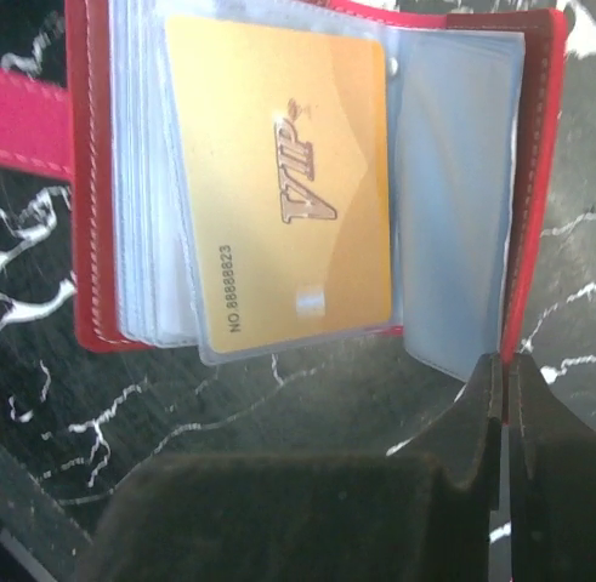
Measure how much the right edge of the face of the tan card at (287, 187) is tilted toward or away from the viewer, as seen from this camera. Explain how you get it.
Normal (right, down, forward): [0.26, 0.23, -0.94]
Result: away from the viewer by 14 degrees
